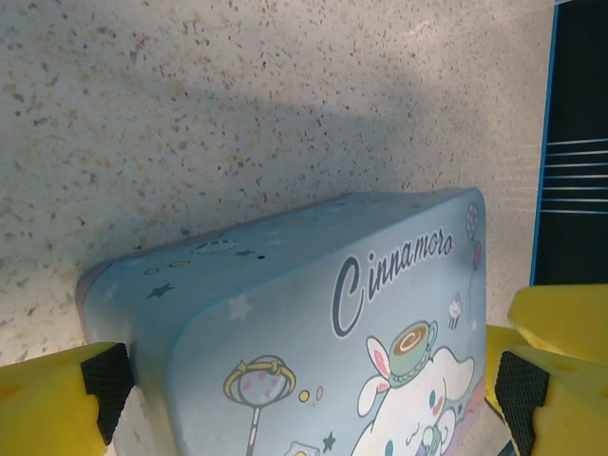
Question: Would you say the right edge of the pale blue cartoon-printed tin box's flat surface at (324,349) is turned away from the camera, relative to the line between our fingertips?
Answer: Yes.

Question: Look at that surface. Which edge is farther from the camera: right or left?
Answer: The right edge.

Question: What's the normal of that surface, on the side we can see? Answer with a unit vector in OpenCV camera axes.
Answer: [0.70, 0.05, -0.72]

